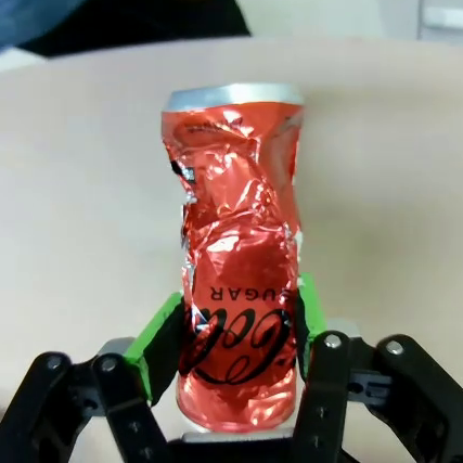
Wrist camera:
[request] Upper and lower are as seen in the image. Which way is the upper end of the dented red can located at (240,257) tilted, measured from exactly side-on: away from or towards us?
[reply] Towards.
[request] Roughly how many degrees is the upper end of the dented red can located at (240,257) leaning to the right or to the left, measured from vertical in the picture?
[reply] 0 degrees.
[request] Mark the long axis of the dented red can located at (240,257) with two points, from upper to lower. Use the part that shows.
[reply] (240,84) and (237,430)
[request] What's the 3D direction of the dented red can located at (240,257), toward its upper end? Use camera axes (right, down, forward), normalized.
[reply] (0.00, -0.99, -0.11)
